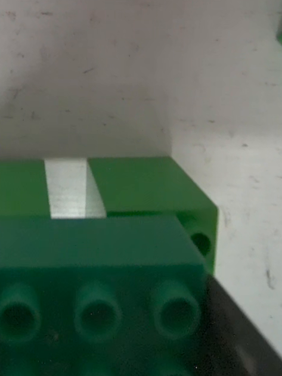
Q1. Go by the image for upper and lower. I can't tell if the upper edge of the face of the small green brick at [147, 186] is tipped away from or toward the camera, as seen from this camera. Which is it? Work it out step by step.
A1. Normal (right, down, forward): x=0.06, y=-0.91, z=-0.40
Result: away

